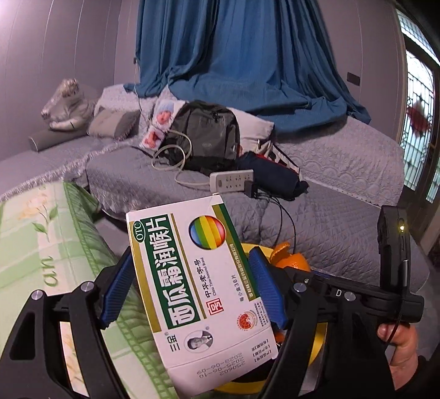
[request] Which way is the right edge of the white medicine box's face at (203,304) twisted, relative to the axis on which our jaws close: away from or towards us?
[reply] away
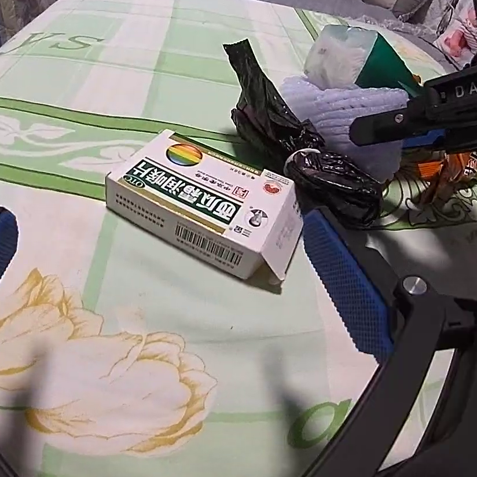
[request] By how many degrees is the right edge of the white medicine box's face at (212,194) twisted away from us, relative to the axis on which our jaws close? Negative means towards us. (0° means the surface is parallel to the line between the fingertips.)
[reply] 4
